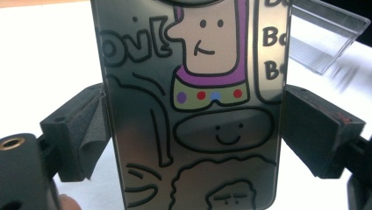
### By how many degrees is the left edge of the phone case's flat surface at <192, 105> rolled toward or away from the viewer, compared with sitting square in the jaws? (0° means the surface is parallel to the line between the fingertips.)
toward the viewer by 5°

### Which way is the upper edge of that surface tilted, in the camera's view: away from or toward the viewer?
toward the viewer

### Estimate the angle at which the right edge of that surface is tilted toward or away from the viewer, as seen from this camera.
away from the viewer by 7°

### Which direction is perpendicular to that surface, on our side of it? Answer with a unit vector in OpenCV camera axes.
[0.09, 0.24, -0.97]

